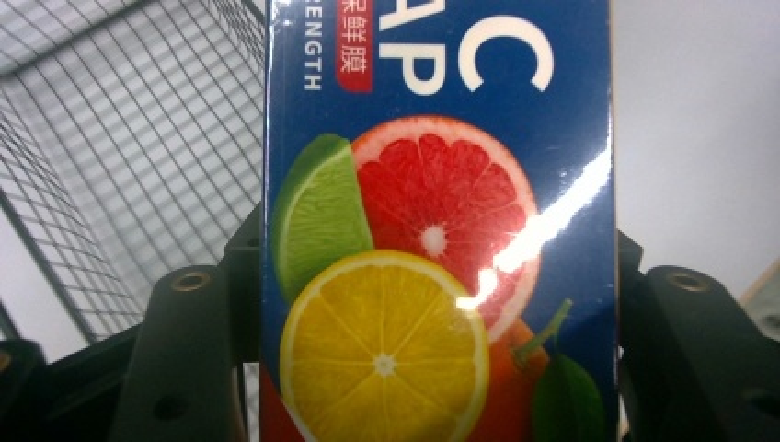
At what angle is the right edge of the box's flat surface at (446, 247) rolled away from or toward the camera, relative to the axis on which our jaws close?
Away from the camera by 1°

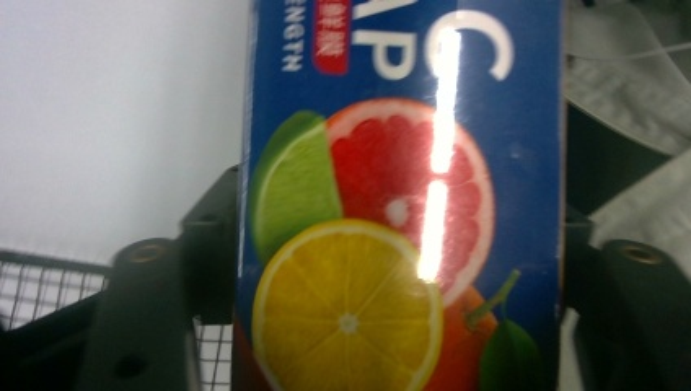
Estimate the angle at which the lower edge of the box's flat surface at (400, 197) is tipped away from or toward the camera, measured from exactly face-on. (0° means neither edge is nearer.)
Away from the camera by 4°

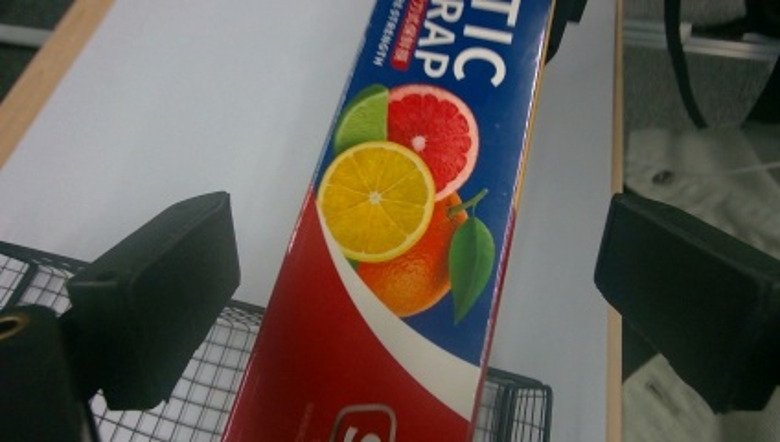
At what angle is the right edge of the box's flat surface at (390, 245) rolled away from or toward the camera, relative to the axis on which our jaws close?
Toward the camera by 5°

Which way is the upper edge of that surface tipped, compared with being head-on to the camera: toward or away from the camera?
Away from the camera

